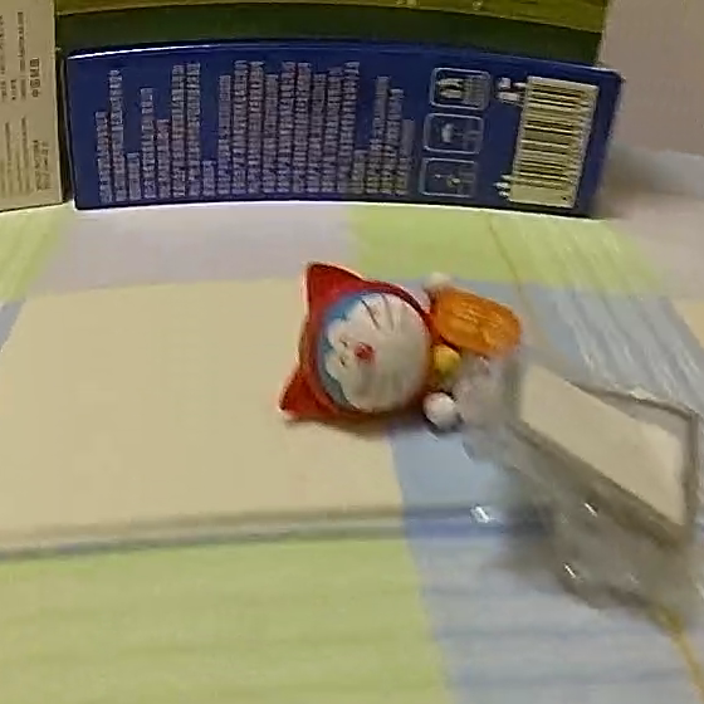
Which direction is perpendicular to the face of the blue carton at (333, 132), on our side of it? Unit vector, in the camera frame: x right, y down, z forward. x=0.09, y=0.47, z=-0.88
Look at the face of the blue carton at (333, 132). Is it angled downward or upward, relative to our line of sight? Down
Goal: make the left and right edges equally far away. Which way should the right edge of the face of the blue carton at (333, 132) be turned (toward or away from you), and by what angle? Turn it 4 degrees toward me
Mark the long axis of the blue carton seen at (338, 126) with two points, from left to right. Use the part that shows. (63, 141) and (612, 148)
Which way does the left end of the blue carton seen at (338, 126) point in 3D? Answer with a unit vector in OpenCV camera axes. x=-1.00, y=0.00, z=-0.10
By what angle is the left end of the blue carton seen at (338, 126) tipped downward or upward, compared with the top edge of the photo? 1 degree up
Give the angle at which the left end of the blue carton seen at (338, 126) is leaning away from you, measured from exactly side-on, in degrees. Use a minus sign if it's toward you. -5
